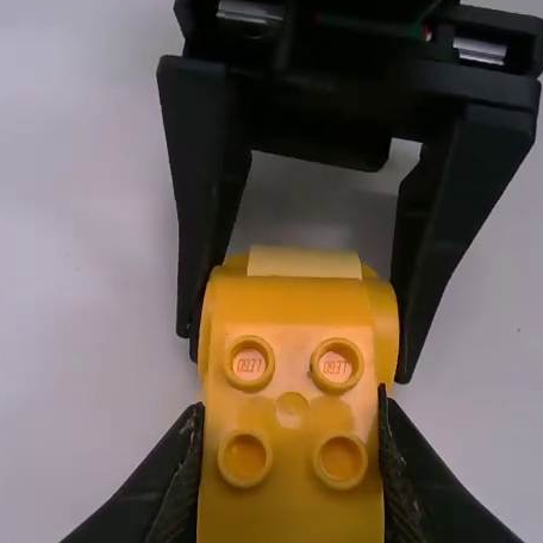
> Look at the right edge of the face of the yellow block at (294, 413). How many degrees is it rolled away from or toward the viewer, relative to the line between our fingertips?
0 degrees
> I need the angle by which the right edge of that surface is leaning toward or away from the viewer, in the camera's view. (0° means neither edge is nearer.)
2 degrees away from the viewer
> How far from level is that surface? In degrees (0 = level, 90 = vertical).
9 degrees
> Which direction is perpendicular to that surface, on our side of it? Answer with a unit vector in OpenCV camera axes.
(-0.01, -0.37, -0.93)
